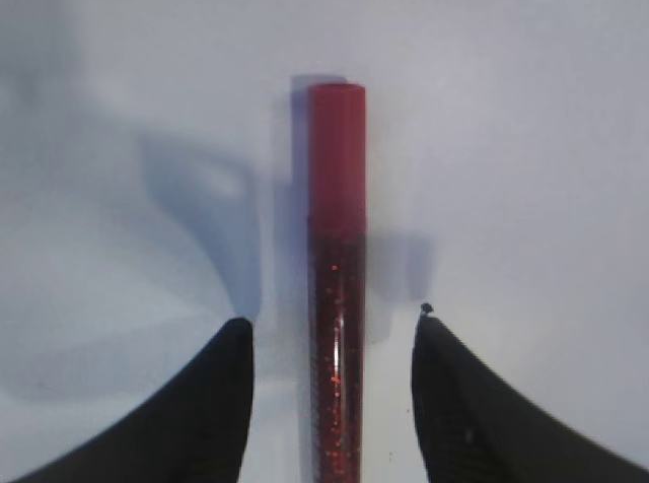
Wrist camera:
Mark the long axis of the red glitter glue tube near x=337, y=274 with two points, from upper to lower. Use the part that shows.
x=339, y=83 and x=335, y=482
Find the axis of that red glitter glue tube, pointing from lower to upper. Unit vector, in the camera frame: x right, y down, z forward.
x=0.00, y=-0.93, z=-0.37
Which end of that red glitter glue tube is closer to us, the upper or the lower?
Upper.
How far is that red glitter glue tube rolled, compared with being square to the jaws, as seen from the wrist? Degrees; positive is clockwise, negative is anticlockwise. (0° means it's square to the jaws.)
0
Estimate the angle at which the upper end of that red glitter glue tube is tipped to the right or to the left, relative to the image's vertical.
Right by 1°.
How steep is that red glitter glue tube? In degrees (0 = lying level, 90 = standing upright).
3°.
